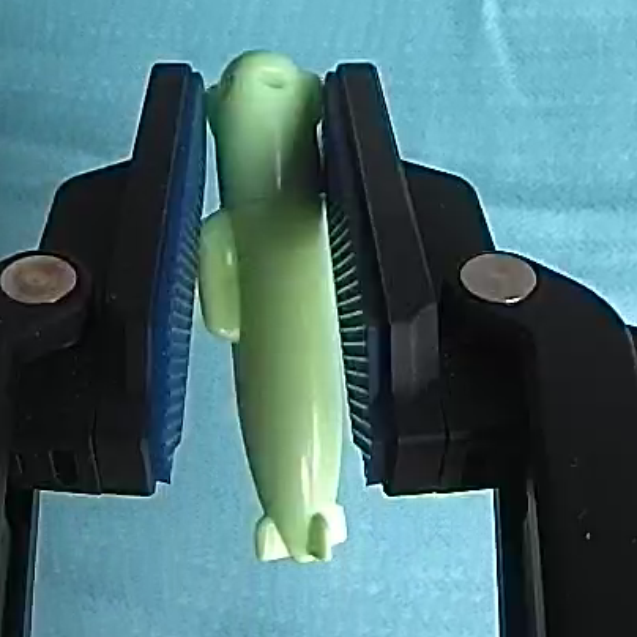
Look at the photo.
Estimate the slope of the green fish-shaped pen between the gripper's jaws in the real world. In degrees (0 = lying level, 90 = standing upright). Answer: 20 deg.
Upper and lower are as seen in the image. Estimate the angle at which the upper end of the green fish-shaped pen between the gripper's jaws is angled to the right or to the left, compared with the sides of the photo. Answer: 5 deg to the left.
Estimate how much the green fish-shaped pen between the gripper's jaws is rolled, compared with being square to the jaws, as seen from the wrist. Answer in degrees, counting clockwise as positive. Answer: -6
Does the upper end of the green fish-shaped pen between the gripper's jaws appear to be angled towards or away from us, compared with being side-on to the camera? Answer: Towards us.
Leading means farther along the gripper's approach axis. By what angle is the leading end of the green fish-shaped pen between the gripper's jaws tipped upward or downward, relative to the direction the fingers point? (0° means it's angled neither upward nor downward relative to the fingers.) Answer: 55 deg upward.
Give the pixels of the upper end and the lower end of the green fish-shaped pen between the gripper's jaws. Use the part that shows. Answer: (255, 51) and (302, 564)
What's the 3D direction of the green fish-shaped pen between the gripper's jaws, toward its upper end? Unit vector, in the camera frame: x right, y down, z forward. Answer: [-0.09, -0.98, -0.15]
